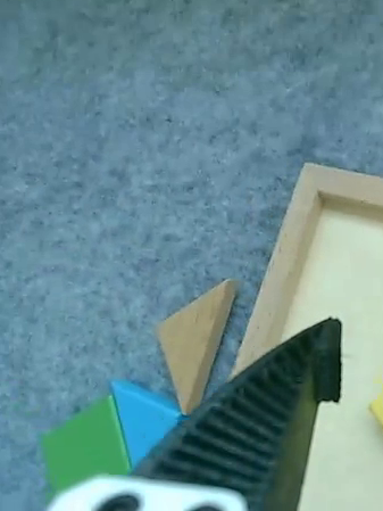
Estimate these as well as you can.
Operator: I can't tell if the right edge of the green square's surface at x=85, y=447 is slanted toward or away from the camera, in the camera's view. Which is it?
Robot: toward the camera
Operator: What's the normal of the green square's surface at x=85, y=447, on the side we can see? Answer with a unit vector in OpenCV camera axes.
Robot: (-0.58, -0.25, -0.77)
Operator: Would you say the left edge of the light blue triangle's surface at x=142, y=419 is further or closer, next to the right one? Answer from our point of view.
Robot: further
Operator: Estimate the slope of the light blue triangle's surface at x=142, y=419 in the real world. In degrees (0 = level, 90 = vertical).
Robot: 1°
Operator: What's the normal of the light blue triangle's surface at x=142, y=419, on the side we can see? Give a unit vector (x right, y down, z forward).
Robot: (-0.60, -0.22, -0.77)
